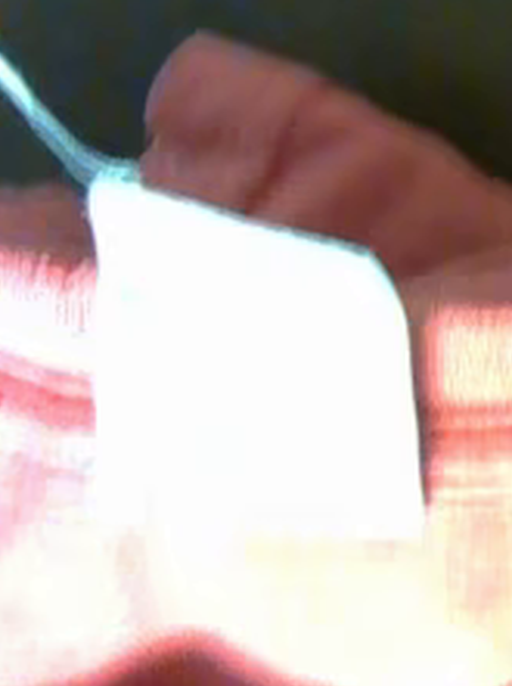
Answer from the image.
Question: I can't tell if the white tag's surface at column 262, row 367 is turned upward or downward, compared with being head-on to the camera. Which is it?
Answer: downward

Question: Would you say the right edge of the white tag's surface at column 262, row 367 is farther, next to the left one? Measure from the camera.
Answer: nope

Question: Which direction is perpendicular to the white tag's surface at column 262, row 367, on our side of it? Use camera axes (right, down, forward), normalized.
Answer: [-0.59, 0.39, -0.71]

